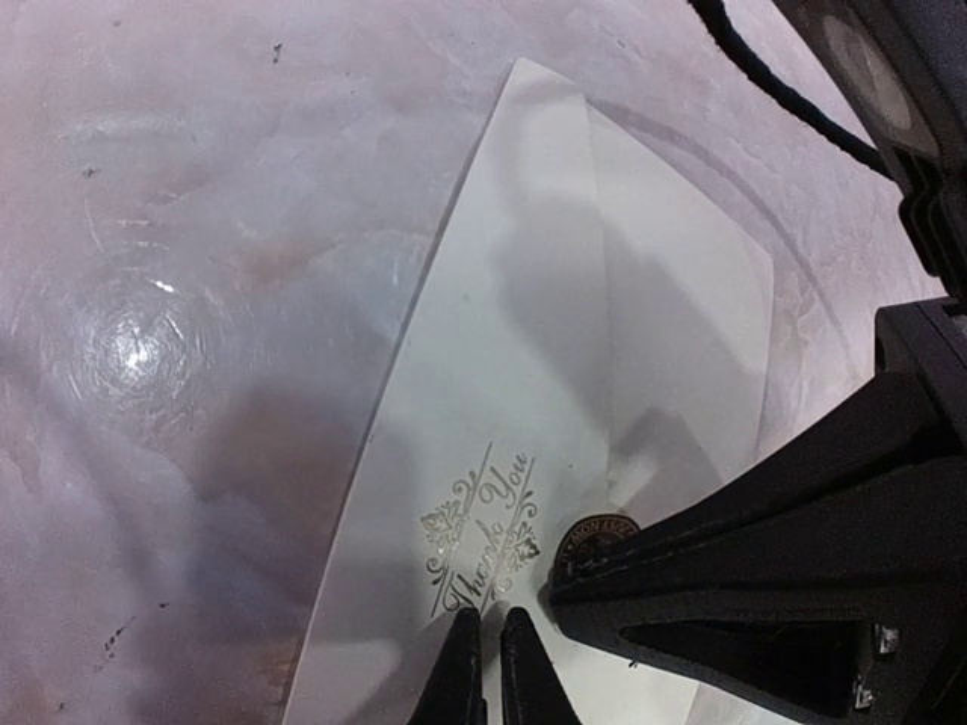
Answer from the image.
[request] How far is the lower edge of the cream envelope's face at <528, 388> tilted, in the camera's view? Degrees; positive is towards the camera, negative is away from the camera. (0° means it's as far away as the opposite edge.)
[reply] 6
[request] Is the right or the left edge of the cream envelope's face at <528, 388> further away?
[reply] the right edge
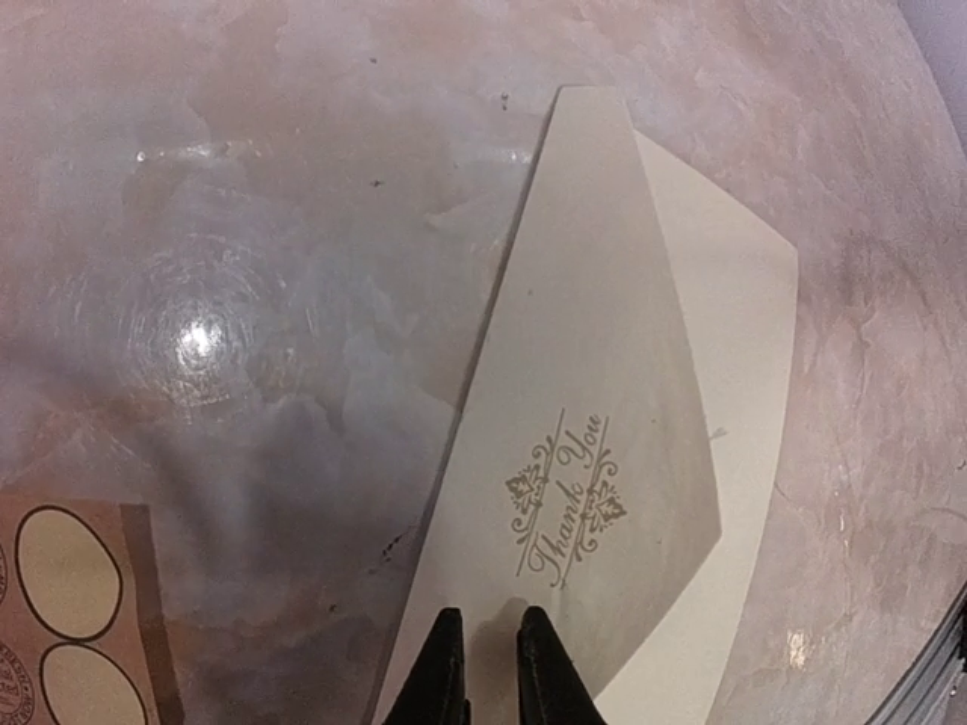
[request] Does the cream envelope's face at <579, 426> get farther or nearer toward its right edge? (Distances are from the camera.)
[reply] farther
